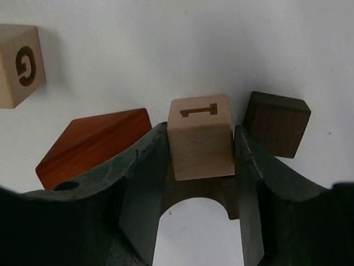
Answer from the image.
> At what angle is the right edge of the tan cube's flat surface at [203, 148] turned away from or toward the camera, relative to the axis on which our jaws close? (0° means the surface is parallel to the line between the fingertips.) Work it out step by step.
Normal (right, down, forward): x=-0.09, y=0.50, z=-0.86
Line between the fingertips: x=0.99, y=0.01, z=-0.13
Result: Away by 1 degree
